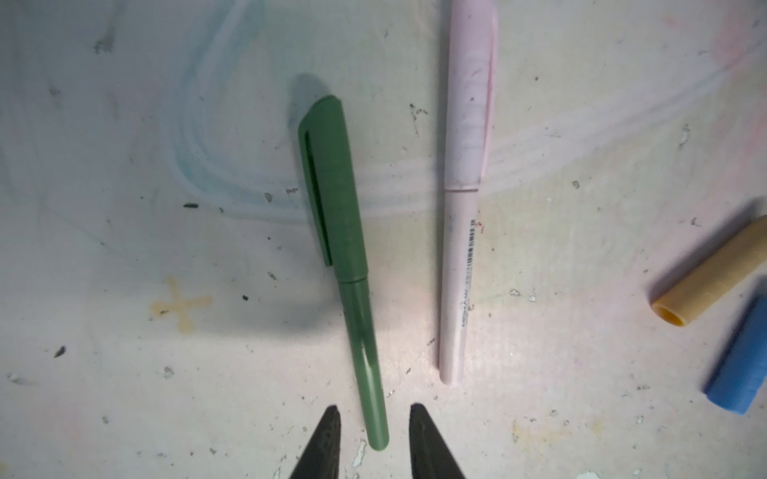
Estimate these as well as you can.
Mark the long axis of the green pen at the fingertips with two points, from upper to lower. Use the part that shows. 312,97 and 383,449
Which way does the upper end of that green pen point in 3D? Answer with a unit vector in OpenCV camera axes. (-0.17, -0.96, -0.22)
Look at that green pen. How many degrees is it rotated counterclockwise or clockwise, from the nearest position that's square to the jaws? CCW by 10°
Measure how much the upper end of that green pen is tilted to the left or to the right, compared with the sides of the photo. left by 11°
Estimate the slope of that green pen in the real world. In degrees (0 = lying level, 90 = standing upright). 1°
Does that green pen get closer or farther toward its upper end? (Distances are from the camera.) closer
